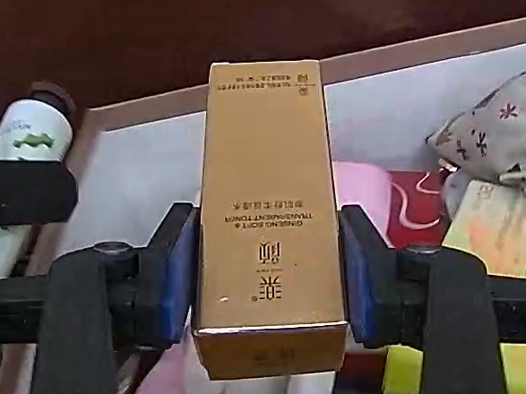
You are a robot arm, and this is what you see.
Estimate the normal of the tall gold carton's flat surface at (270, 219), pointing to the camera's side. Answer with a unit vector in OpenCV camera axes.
(-0.06, -0.63, -0.77)
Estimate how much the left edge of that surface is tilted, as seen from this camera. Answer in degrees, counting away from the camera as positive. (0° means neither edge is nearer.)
4
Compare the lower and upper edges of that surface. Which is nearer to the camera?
lower
